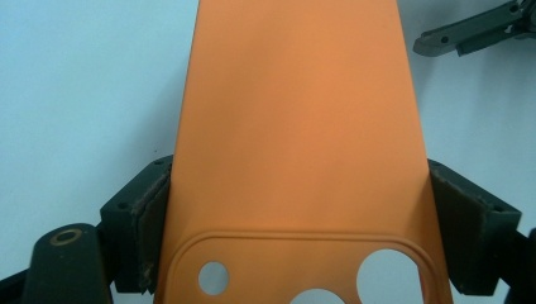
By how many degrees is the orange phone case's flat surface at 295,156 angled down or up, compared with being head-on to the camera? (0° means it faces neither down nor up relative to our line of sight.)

20° up

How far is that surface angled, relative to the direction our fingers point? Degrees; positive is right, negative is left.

1

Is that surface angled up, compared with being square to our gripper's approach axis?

yes

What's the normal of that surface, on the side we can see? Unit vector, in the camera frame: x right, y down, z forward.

(0.02, -0.35, -0.94)

